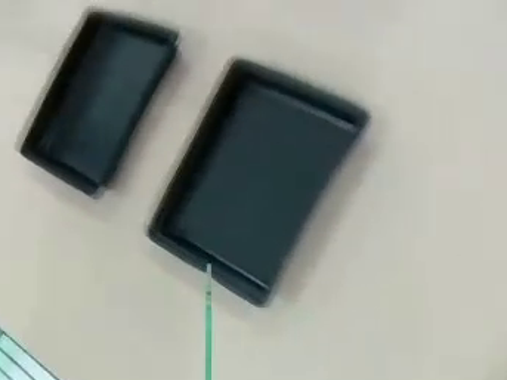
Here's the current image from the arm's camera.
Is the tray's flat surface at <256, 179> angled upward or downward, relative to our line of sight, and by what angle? 13° upward
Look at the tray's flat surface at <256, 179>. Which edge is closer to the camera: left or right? The right edge
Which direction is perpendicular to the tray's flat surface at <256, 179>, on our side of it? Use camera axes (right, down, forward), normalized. [-0.35, -0.19, -0.92]
